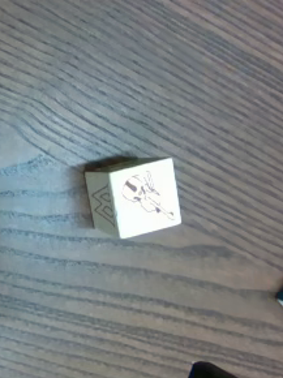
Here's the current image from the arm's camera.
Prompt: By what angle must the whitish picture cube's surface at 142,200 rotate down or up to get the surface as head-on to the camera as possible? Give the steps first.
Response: Normal (right, down, forward): [0.47, 0.04, -0.88]
Result: Turn it 4 degrees up

